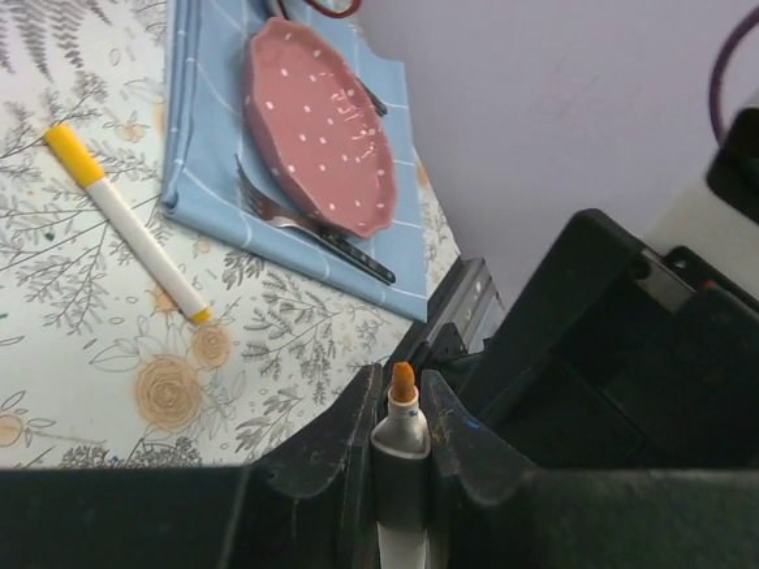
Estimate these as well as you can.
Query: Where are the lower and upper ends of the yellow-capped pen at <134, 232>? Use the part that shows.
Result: <205, 321> and <50, 128>
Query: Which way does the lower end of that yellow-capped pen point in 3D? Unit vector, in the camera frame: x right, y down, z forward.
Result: x=0.48, y=0.80, z=0.35
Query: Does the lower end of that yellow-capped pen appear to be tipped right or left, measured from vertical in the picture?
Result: right
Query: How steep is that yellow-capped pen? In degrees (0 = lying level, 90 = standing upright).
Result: 1 deg
